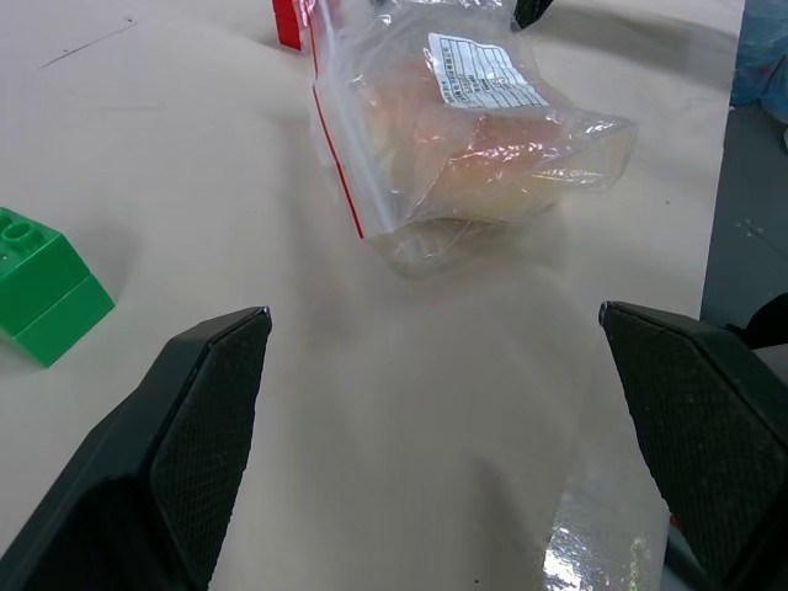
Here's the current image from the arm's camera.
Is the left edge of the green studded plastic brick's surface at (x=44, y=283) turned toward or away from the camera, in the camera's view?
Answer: toward the camera
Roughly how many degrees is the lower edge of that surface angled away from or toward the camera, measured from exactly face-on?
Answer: away from the camera by 20 degrees
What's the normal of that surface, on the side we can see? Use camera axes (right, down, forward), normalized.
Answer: [0.86, 0.31, -0.41]
